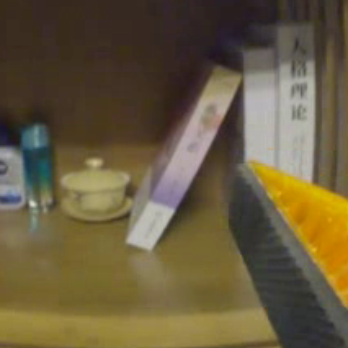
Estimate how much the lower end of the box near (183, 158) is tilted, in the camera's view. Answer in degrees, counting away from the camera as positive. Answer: 17
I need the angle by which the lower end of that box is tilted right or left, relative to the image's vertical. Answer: Left by 29°
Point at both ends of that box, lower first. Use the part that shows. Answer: (132, 247) and (230, 68)
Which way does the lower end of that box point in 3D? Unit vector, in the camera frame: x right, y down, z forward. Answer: [-0.40, 0.86, 0.31]
